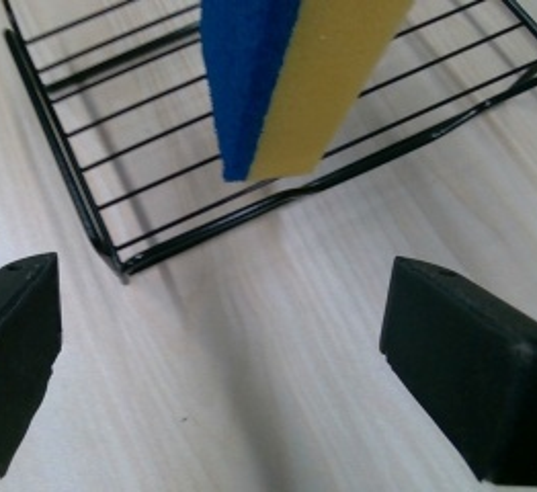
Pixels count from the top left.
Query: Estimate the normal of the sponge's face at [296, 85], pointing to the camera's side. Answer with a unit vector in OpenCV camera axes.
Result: (0.17, 0.94, -0.31)
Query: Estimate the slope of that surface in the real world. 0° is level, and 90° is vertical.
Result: 89 degrees
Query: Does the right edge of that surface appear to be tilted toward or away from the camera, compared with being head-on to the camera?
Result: away
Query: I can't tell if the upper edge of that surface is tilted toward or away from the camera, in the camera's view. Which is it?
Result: toward
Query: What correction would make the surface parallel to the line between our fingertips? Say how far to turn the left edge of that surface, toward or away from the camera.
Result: turn it 6 degrees away from the camera
